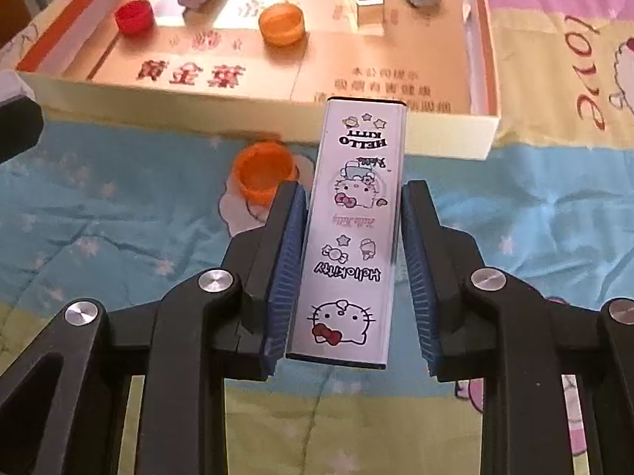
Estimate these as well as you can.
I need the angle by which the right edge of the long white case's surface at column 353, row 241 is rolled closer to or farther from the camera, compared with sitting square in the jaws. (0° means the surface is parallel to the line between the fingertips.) closer by 1°
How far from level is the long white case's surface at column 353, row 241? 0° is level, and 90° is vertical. 9°
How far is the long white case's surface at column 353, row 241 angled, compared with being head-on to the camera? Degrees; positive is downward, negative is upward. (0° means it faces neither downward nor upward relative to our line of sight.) -16
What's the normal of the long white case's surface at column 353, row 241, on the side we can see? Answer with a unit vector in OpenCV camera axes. (-0.10, -0.28, -0.95)
